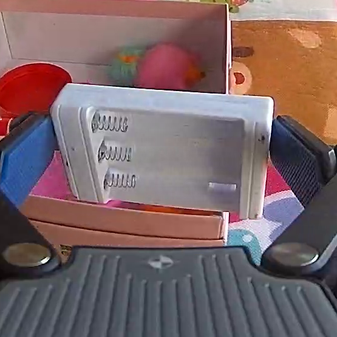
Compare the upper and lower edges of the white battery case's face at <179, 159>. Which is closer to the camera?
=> upper
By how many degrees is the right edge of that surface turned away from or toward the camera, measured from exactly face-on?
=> 8° toward
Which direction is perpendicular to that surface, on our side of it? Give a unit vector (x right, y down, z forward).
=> (-0.14, 0.50, -0.85)
